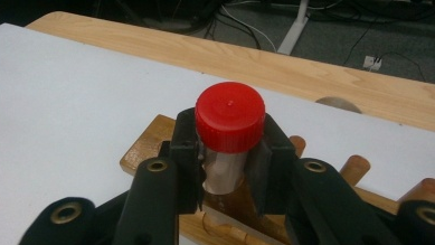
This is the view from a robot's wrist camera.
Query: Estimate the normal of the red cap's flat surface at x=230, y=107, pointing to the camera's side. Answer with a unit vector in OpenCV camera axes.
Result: x=-0.03, y=-0.61, z=-0.79
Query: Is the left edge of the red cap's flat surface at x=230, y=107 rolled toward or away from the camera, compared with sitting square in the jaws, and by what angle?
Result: Away from the camera by 6°.
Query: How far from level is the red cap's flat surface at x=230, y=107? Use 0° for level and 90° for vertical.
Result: 2°.
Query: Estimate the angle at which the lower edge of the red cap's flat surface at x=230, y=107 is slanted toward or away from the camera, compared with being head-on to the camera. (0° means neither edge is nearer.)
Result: Toward the camera by 41°.
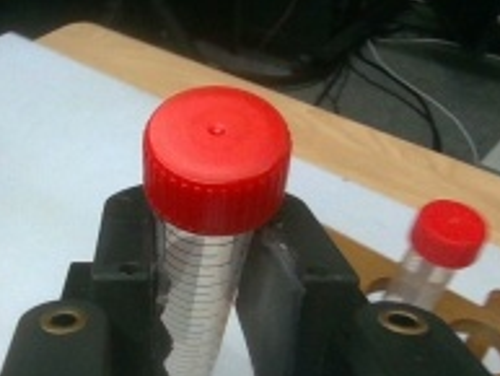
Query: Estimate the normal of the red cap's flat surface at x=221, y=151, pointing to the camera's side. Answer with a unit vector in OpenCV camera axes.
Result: x=0.15, y=-0.65, z=-0.75
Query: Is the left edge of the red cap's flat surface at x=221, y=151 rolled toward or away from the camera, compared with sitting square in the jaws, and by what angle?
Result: 0°.
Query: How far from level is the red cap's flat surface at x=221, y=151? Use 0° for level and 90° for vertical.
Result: 11°.
